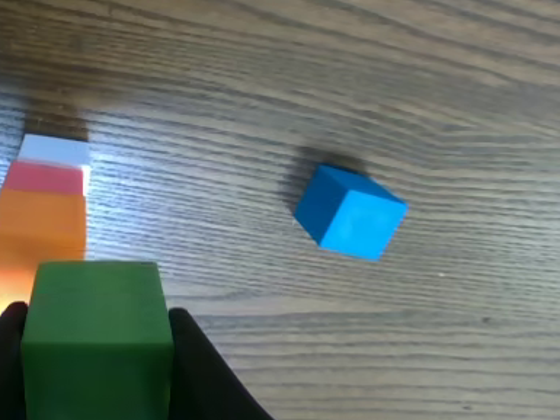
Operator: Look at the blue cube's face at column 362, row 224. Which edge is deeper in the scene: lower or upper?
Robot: lower
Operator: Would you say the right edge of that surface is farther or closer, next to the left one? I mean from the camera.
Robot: farther
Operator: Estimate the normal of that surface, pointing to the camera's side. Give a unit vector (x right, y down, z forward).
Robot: x=0.33, y=0.40, z=-0.85
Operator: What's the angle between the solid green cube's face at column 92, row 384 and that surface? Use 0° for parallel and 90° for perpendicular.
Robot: 6 degrees
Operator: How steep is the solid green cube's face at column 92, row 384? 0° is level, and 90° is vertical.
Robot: 8 degrees
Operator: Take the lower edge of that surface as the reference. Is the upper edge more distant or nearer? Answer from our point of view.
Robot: nearer
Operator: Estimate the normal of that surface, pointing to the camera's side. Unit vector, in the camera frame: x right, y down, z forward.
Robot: x=0.36, y=0.31, z=-0.88
